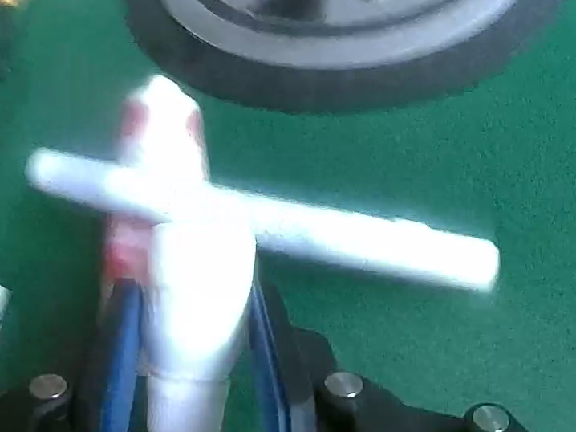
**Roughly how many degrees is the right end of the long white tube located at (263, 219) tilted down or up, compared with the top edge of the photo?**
13° down

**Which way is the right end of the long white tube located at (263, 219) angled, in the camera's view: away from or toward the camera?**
toward

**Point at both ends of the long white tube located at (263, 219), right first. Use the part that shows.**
(498, 268) and (28, 162)

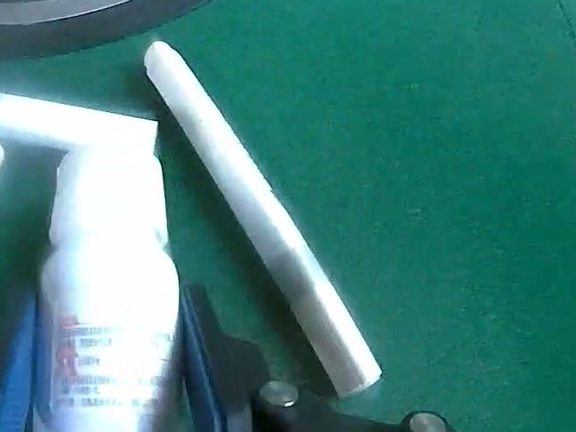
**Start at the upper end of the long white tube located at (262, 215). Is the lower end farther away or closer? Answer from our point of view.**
closer

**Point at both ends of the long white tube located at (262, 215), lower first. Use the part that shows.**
(363, 390) and (150, 45)

